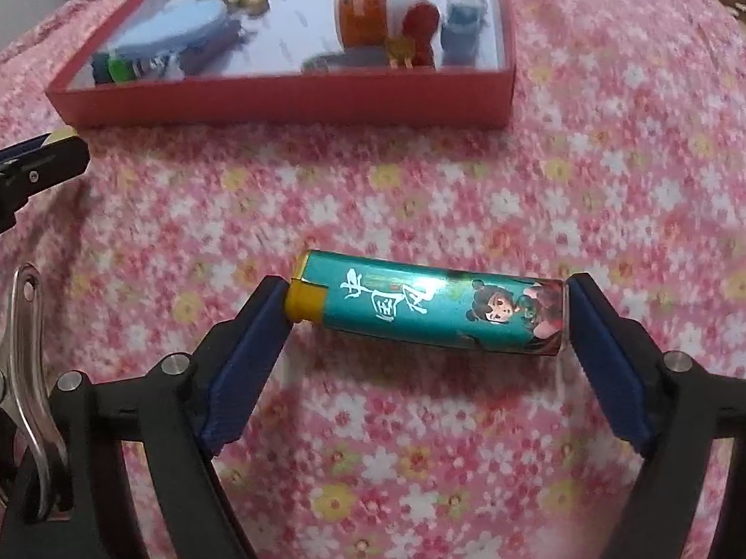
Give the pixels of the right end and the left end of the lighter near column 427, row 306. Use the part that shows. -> column 566, row 320 and column 289, row 281
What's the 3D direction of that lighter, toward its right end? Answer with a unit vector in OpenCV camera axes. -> (0.97, 0.16, -0.19)
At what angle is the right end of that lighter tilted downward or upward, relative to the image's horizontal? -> downward by 8 degrees
